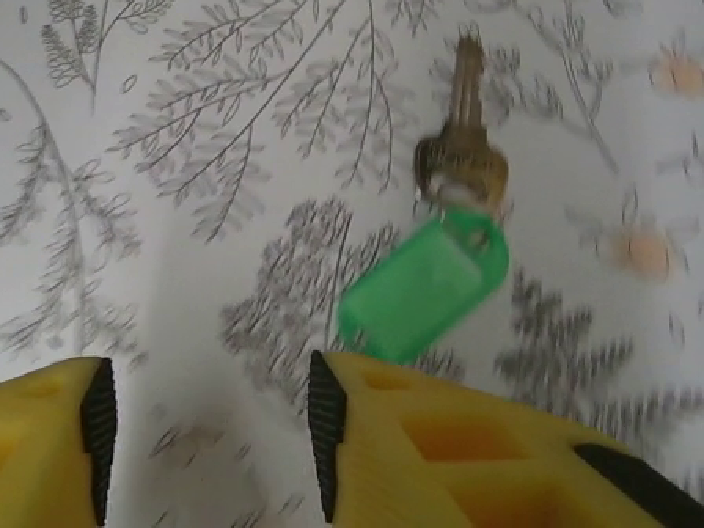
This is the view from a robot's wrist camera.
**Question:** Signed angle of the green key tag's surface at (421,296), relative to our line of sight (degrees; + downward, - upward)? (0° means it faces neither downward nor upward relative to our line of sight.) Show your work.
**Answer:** Normal (right, down, forward): (0.25, -0.12, -0.96)
Result: -5

